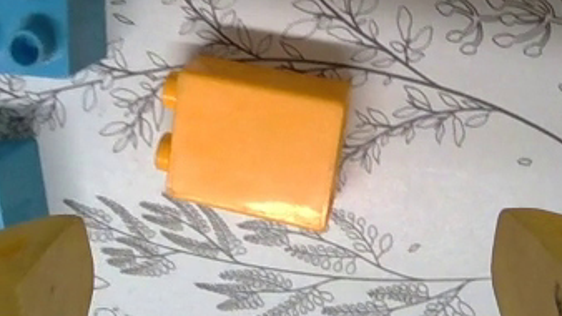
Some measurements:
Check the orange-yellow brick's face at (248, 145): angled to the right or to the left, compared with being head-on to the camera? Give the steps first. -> Normal (right, down, forward): (-0.20, 0.37, -0.91)
Result: To the left.
